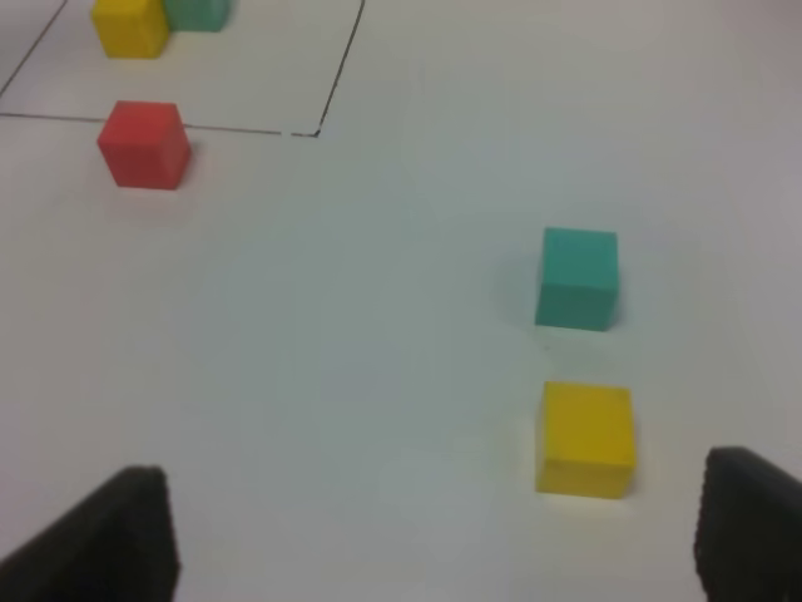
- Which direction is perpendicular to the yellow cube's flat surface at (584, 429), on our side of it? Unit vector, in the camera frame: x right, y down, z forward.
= (-0.06, -0.56, -0.83)
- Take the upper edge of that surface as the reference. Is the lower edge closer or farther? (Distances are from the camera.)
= closer
